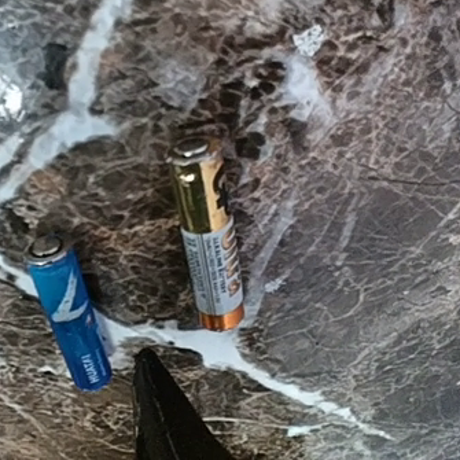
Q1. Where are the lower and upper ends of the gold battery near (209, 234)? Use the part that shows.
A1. (224, 331) and (189, 138)

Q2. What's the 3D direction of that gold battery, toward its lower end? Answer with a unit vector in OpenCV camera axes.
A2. [0.14, 0.80, 0.58]

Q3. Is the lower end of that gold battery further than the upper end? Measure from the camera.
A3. Yes.

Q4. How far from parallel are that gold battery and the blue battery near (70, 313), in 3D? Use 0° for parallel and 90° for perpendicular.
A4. 3°.

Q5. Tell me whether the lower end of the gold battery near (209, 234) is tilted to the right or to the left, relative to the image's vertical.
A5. To the right.

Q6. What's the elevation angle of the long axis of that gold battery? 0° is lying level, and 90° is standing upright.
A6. 0°.

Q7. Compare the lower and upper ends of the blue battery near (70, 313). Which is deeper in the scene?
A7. The lower end.

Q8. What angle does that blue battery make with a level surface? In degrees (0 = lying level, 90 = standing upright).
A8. 2°.

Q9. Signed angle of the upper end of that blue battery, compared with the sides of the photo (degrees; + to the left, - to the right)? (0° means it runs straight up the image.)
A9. 21

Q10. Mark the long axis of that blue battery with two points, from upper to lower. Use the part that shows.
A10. (41, 236) and (100, 389)

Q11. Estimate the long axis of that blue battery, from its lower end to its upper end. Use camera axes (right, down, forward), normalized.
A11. [-0.10, -0.79, -0.60]

